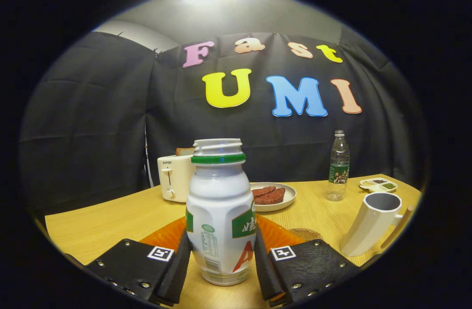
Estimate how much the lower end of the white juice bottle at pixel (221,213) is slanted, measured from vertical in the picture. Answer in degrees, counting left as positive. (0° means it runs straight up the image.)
-2
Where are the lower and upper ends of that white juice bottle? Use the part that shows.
(225,285) and (219,138)
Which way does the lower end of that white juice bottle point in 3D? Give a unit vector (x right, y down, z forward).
[0.03, 1.00, -0.08]
